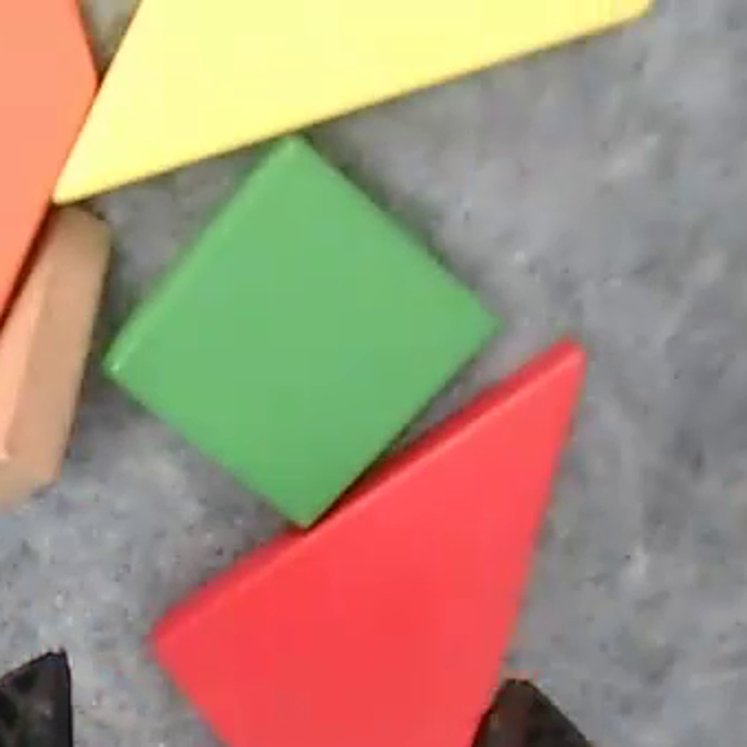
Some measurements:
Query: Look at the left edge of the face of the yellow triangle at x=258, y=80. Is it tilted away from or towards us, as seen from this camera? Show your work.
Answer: Normal (right, down, forward): (0.27, 0.29, -0.92)
Result: towards
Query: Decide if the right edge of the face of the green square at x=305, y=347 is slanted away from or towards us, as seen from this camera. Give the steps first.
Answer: Normal (right, down, forward): (0.32, 0.26, -0.91)
Result: away
